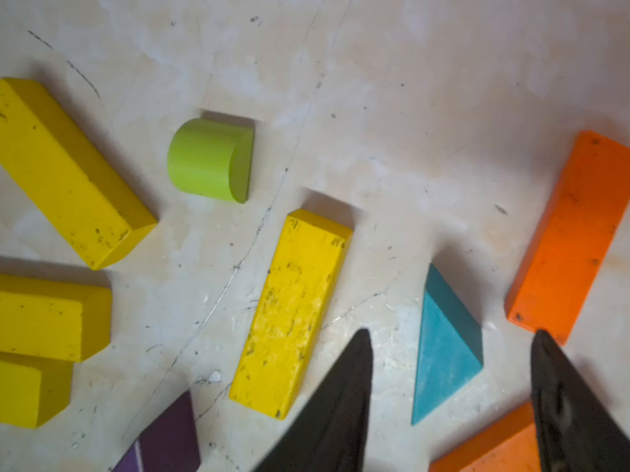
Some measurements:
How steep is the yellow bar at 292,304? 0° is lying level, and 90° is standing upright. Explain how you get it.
Ends: upper 321,215; lower 256,415
Axis, lower to upper (right, down, forward): x=0.28, y=-0.90, z=-0.33
Up: x=-0.36, y=0.23, z=-0.91
Result: 0°.
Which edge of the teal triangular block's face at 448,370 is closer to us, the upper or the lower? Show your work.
Normal (right, down, forward): x=-0.25, y=0.29, z=-0.92
Result: Upper.
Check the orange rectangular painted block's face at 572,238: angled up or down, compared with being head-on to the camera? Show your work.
Normal (right, down, forward): x=-0.35, y=0.24, z=-0.91
Result: Down.
